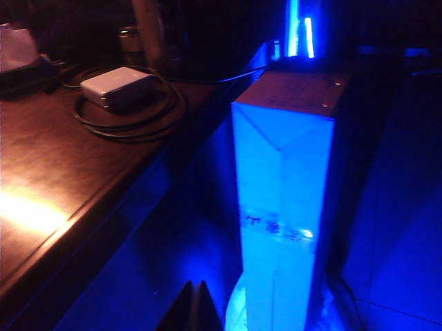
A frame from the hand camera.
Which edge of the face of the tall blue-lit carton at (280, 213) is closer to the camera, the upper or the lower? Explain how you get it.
Normal (right, down, forward): x=-0.46, y=0.54, z=-0.71
Result: the upper edge
